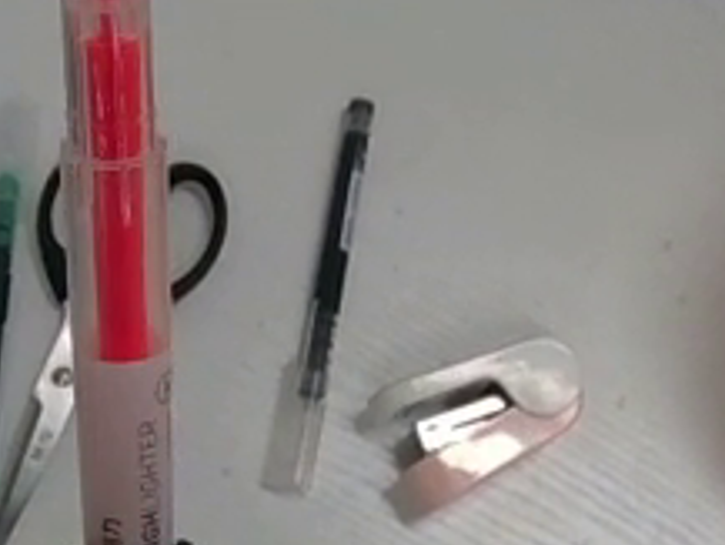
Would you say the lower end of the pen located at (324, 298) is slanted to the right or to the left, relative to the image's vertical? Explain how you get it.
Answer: Ends: lower (285, 492); upper (364, 99)
Result: left
